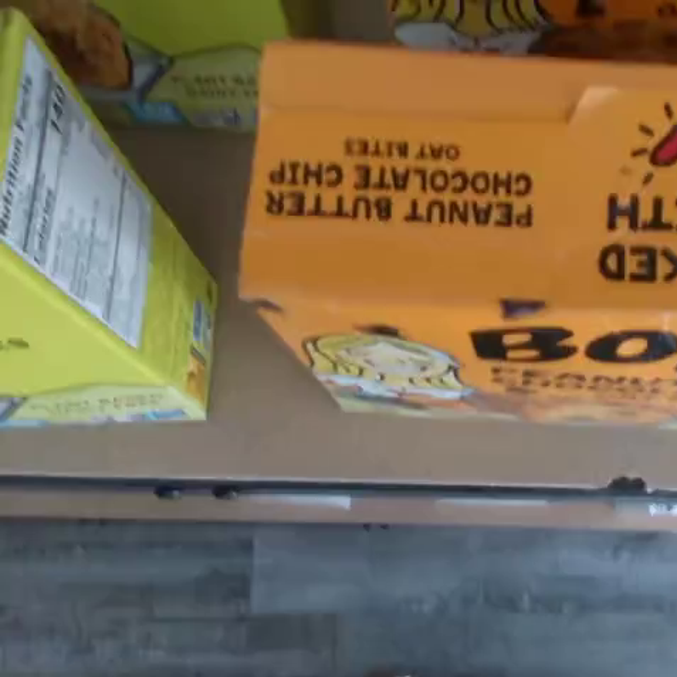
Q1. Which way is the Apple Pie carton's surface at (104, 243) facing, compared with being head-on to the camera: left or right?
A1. Right.

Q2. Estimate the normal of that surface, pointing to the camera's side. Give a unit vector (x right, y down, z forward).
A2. [0.99, 0.02, -0.13]

